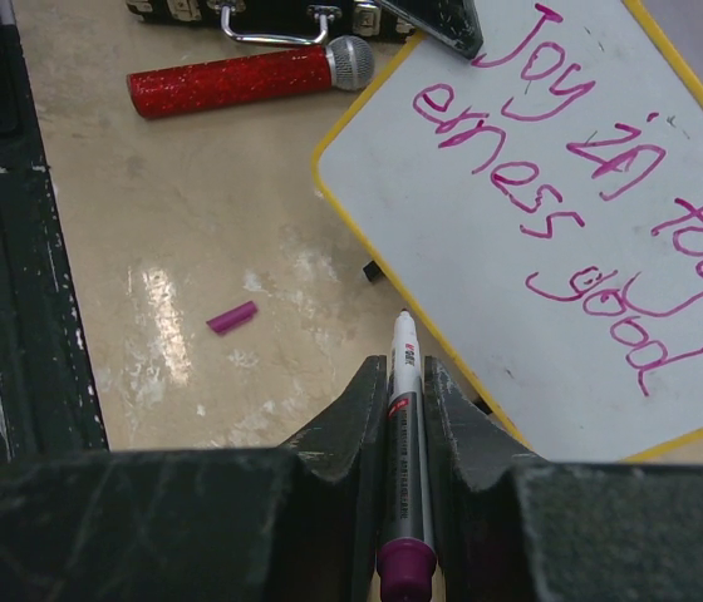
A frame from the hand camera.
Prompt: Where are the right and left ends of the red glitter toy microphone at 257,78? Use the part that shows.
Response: 373,59 and 132,100

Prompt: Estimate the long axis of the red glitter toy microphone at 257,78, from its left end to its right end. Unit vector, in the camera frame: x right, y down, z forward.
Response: (0.97, -0.25, 0.07)

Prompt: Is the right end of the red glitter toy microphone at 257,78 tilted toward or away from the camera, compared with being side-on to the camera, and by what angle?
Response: 0°.

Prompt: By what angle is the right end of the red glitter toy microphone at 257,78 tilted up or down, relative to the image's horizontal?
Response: 10° up.

